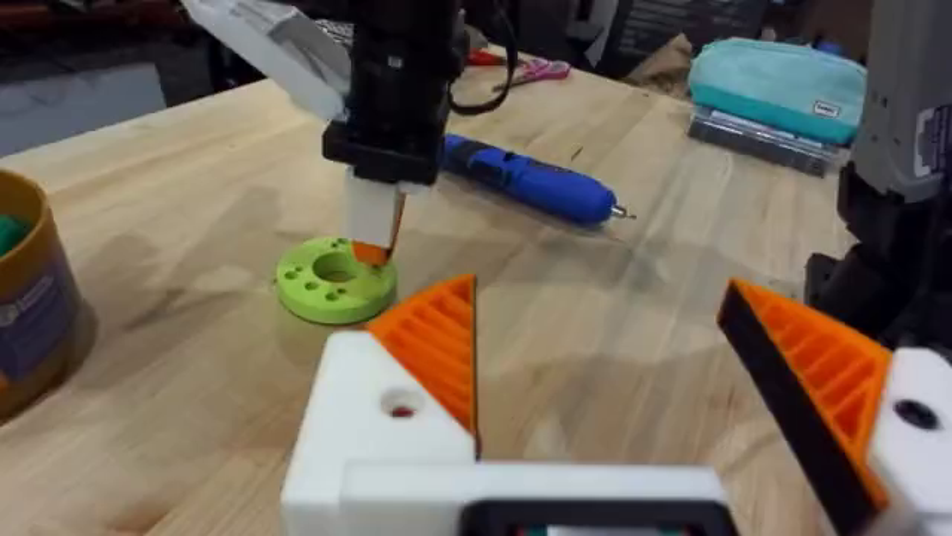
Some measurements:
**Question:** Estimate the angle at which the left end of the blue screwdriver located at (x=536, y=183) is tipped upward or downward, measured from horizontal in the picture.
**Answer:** Up by 21°

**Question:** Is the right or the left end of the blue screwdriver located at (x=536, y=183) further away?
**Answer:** Left

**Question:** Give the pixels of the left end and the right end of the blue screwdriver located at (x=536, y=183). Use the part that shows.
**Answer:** (x=441, y=147) and (x=633, y=220)

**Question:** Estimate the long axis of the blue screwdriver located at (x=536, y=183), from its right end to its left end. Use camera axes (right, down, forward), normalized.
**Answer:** (-0.86, -0.39, 0.33)

